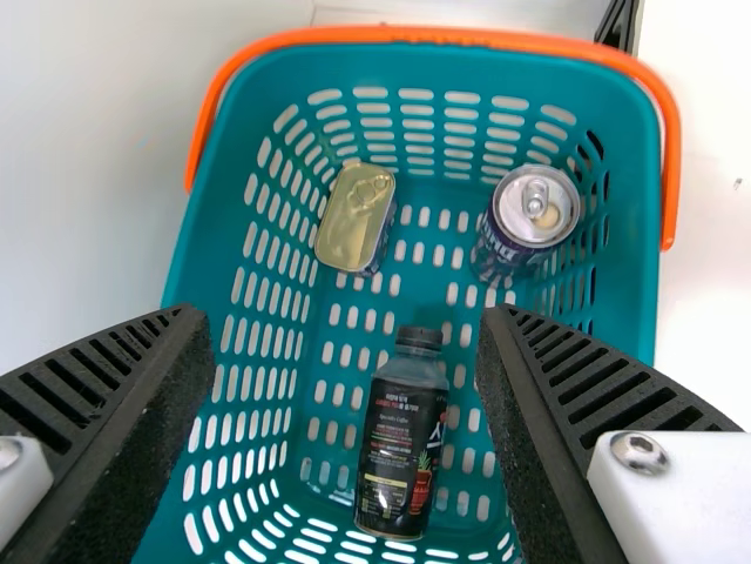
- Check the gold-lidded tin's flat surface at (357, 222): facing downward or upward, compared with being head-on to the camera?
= Upward.
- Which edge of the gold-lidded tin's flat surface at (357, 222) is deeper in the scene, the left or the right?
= The left edge.
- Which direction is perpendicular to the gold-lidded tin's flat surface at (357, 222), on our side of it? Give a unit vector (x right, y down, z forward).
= [-0.17, -0.19, -0.97]
